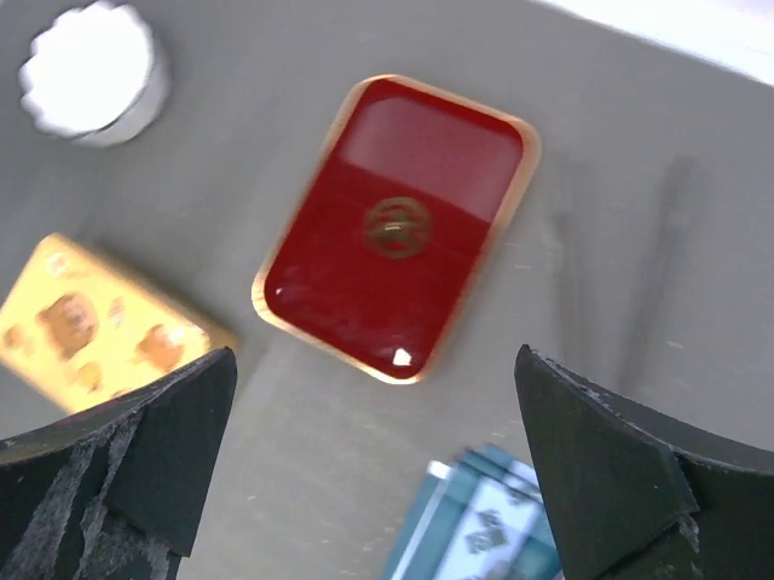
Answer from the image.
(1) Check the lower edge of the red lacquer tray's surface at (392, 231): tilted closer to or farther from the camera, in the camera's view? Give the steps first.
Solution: Normal (right, down, forward): (-0.17, -0.15, -0.97)
Result: Closer.
